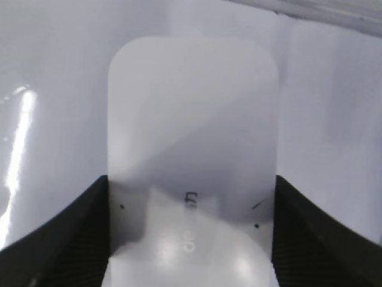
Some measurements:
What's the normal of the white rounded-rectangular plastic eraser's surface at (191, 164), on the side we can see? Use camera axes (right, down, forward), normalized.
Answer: [-0.03, 0.13, -0.99]
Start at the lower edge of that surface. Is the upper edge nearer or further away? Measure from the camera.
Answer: Nearer.
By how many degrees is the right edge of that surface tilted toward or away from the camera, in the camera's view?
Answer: Toward by 2 degrees.
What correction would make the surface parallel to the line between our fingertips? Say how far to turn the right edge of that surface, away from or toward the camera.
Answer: Turn it away from the camera by 3 degrees.
